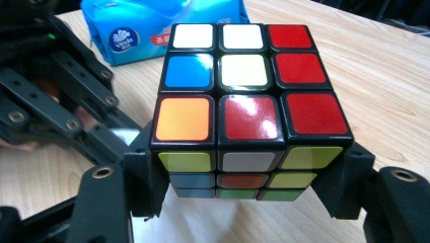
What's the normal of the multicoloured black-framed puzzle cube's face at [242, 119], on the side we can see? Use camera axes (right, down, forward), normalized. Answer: x=-0.01, y=-0.54, z=-0.84
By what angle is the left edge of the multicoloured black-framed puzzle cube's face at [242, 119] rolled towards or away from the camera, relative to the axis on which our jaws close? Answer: Away by 1°.
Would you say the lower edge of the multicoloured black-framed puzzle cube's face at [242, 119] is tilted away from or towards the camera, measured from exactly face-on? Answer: Towards.
